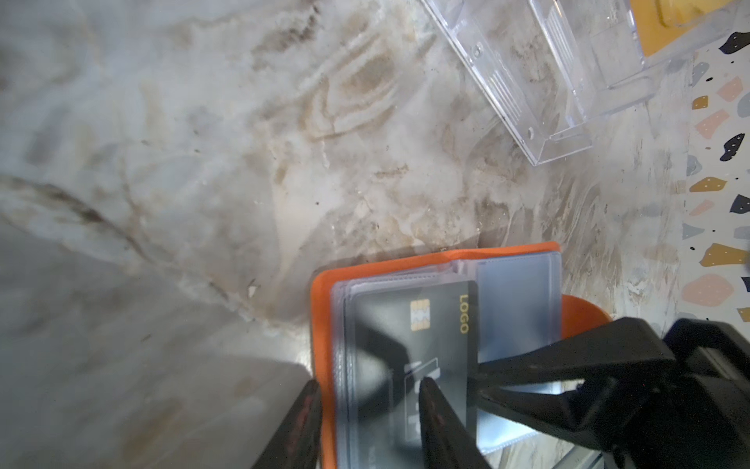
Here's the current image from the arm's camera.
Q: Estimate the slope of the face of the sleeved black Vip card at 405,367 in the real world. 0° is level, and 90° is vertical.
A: 10 deg
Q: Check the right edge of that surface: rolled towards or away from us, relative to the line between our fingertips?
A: Away from us
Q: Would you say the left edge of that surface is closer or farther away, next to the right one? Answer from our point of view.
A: Closer
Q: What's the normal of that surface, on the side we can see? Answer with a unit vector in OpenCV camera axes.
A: (0.40, 0.01, -0.92)
